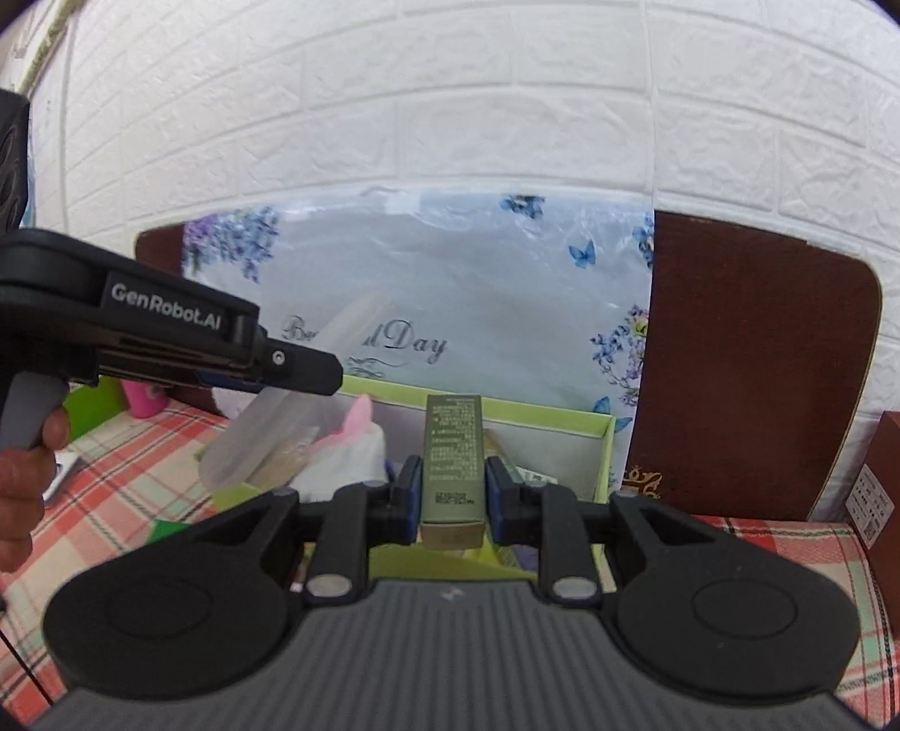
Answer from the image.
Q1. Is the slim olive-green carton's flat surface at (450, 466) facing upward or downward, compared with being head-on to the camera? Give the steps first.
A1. Normal (right, down, forward): x=-0.04, y=-0.77, z=-0.63
Result: Up.

